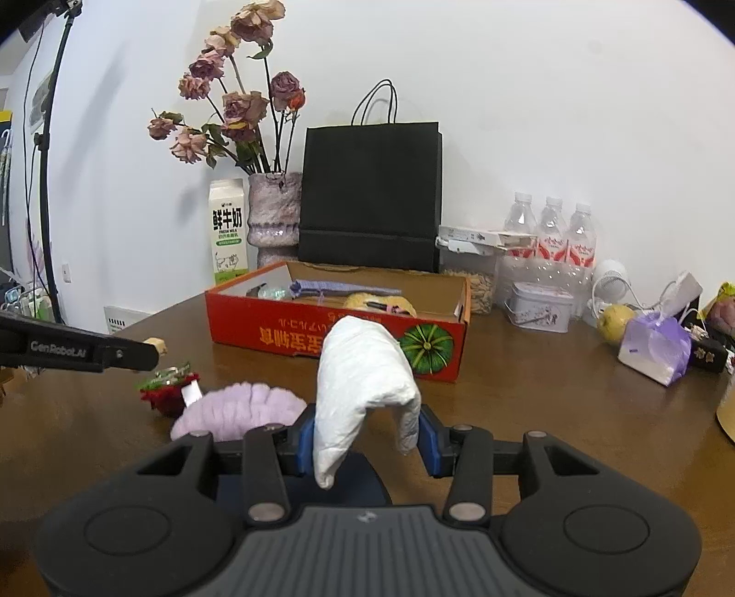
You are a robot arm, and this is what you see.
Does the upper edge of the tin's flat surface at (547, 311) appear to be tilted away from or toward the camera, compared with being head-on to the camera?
Toward the camera.
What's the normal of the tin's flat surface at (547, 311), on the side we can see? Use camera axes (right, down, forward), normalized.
[-0.20, 0.23, -0.95]
